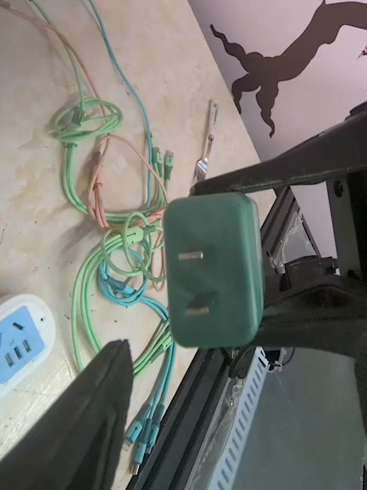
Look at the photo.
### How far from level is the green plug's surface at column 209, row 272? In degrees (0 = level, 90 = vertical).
72 degrees

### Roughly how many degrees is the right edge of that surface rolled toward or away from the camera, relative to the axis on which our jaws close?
toward by 12 degrees

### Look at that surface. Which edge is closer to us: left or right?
right

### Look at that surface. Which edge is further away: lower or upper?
lower

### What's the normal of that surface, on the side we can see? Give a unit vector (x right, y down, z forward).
x=-0.36, y=0.13, z=-0.93

